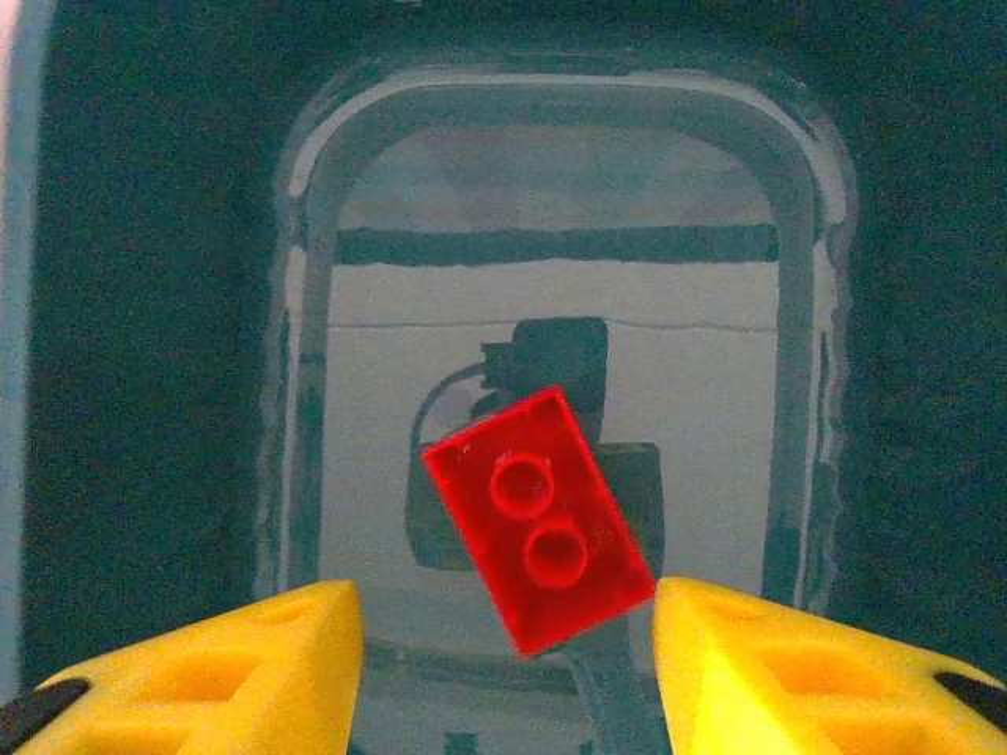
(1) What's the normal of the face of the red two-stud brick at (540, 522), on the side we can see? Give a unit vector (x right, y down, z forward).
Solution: [-0.08, 0.01, -1.00]
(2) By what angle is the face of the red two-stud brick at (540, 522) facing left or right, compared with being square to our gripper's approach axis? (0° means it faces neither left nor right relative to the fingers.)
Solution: left by 5°
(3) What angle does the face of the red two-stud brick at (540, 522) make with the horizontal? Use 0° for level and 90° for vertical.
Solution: 2°
